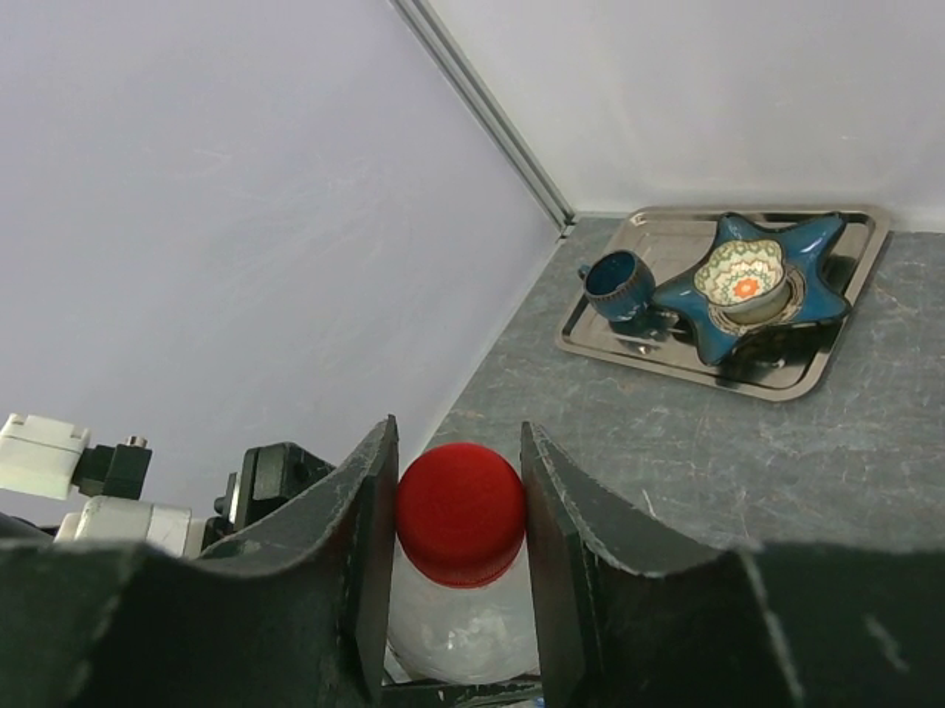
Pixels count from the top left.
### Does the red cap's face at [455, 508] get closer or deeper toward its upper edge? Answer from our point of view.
Deeper

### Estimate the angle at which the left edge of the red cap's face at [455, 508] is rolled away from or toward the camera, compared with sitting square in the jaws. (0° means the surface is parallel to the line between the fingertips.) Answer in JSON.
{"direction": "none", "degrees": 0}

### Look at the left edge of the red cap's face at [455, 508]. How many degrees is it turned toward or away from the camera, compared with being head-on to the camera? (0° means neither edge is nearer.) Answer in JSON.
{"direction": "away", "degrees": 2}

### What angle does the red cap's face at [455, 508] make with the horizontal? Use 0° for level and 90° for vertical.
37°

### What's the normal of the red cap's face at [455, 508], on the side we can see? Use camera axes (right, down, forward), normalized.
[0.00, -0.58, -0.82]

